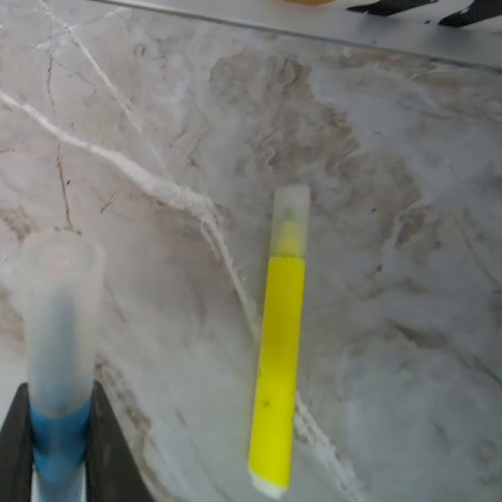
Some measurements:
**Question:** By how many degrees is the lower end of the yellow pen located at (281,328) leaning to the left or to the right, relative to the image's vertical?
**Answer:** Left by 5 deg

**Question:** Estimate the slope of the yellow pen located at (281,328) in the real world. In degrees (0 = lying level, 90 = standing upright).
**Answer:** 1 deg

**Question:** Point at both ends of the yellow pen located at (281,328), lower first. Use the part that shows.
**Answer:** (266,494) and (293,184)

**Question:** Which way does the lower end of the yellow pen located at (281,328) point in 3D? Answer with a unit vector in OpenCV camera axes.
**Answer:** [-0.12, 0.97, -0.22]

